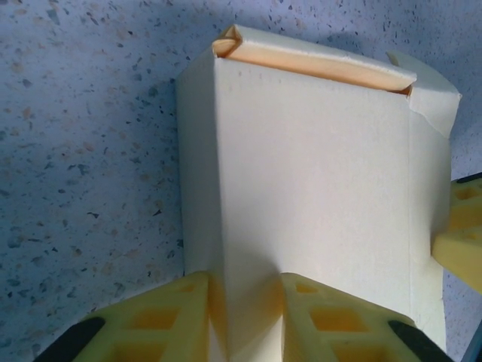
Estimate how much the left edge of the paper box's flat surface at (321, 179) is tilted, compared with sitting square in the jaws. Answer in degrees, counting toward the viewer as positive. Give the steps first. Normal (right, down, forward): x=0.54, y=0.02, z=-0.84
Line between the fingertips: x=1.00, y=0.00, z=-0.02
Result: 34
